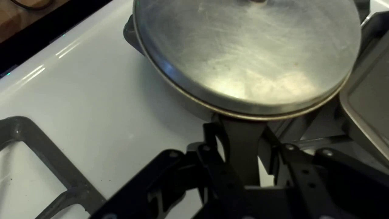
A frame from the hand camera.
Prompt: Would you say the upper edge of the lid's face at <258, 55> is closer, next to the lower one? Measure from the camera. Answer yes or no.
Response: No.

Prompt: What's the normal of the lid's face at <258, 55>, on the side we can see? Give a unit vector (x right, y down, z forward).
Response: [0.07, -0.28, -0.96]

